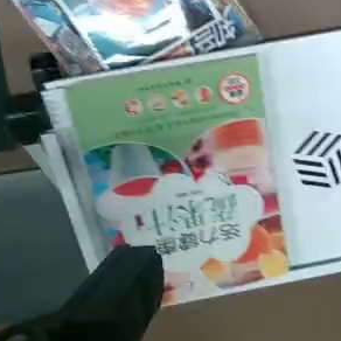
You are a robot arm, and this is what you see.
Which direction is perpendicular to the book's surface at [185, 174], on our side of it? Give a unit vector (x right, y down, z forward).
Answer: (-0.12, 0.40, -0.91)
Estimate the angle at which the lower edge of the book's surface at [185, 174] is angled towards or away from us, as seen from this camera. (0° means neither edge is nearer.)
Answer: Away by 25°
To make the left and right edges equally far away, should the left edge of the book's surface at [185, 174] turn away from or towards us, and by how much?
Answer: Turn it towards us by 6°
